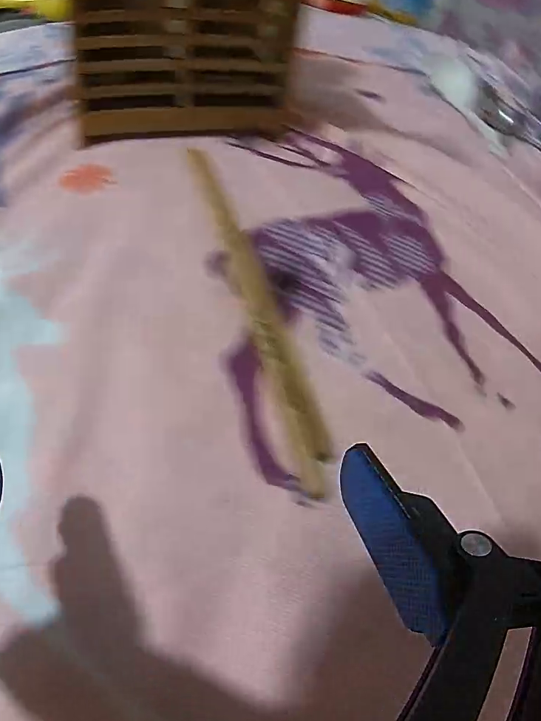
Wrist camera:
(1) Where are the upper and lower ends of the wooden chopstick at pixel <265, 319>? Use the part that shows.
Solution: <194, 146> and <326, 496>
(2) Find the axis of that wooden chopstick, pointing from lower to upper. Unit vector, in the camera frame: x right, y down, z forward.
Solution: [-0.29, -0.82, 0.49]
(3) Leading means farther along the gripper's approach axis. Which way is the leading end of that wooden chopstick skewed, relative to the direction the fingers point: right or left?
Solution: Left
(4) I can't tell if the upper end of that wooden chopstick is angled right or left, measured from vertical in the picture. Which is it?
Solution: Left
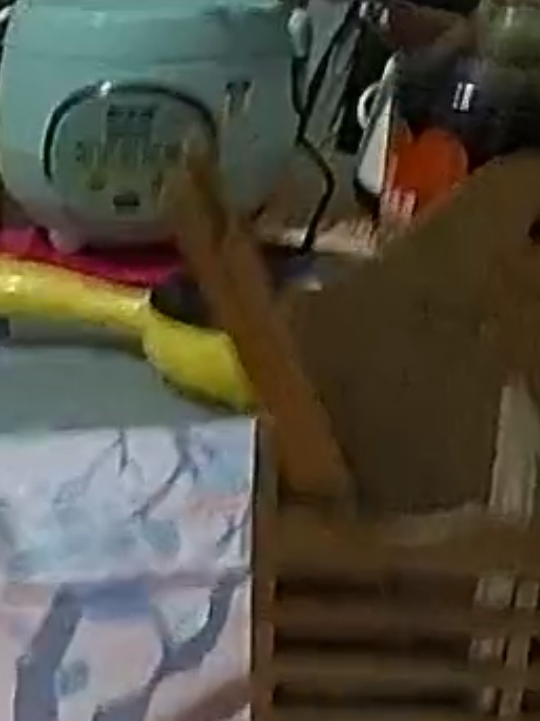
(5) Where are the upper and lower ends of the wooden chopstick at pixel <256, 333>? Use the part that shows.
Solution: <177, 160> and <336, 507>
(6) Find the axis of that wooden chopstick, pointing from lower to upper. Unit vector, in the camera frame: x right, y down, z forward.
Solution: [-0.31, -0.69, -0.65]
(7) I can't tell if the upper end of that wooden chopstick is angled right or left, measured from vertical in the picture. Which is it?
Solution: Left
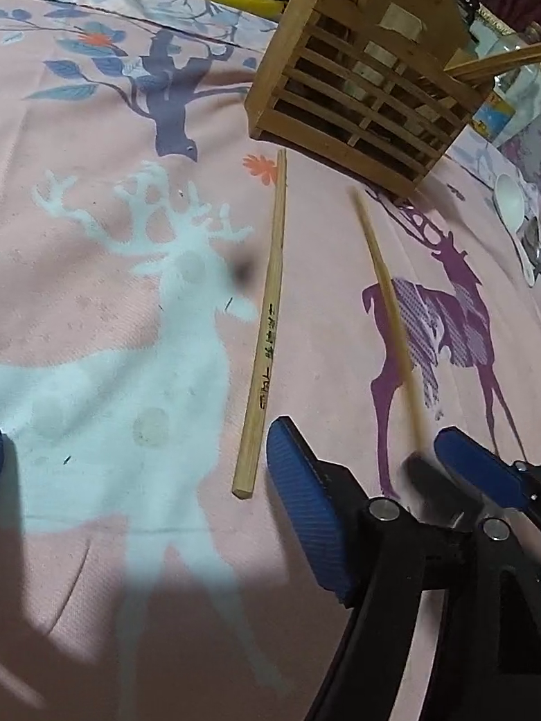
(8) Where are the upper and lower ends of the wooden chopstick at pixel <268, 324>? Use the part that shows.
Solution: <282, 148> and <239, 498>
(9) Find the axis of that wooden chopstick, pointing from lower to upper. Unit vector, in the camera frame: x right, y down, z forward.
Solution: [0.11, -0.83, 0.55]
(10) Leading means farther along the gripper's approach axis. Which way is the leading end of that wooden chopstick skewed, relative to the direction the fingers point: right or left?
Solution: Right
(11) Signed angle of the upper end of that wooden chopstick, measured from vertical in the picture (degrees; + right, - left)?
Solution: 7
